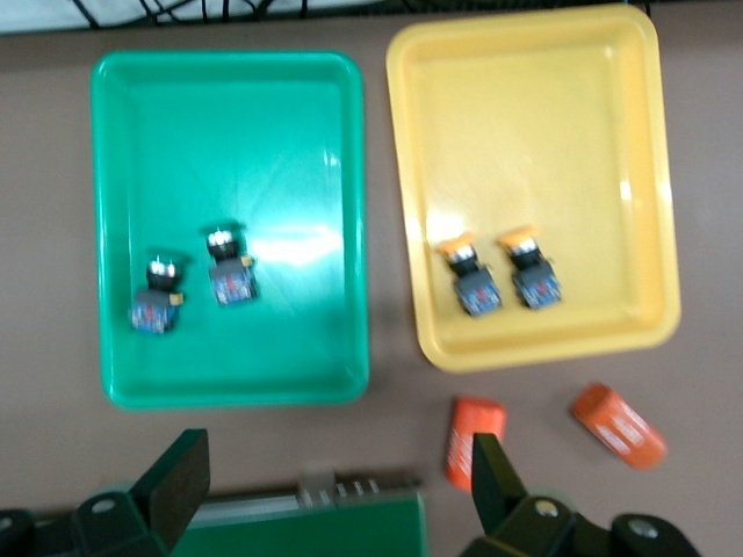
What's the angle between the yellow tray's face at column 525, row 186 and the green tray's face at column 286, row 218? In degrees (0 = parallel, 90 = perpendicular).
1 deg.

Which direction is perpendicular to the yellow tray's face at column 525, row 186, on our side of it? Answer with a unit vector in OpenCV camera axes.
(0.04, 0.03, -1.00)

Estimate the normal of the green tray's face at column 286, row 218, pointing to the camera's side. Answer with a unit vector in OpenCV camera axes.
(0.04, 0.02, -1.00)

